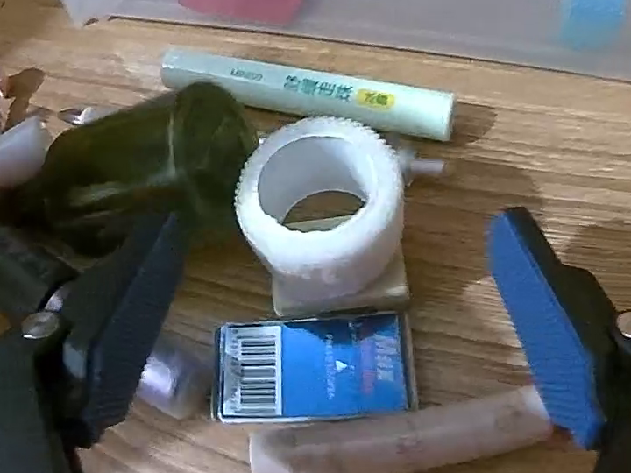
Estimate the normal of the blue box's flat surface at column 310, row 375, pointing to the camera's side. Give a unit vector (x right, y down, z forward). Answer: x=-0.16, y=-0.42, z=-0.89
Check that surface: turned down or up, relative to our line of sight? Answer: Up.
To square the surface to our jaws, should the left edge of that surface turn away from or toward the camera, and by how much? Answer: Turn it 8 deg toward the camera.
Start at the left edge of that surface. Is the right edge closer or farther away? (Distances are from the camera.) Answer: Closer.
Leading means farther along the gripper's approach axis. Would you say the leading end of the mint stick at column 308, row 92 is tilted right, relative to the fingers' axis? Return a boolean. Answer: False
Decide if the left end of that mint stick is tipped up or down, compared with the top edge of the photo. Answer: Up.
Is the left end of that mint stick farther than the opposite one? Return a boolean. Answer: True
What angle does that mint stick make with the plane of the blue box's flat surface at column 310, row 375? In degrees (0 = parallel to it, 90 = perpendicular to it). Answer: 1 deg.
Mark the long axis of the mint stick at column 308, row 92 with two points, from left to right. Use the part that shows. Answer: column 161, row 60 and column 454, row 123
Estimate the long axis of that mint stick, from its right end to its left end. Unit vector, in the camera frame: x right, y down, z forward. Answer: x=-0.91, y=-0.28, z=0.31
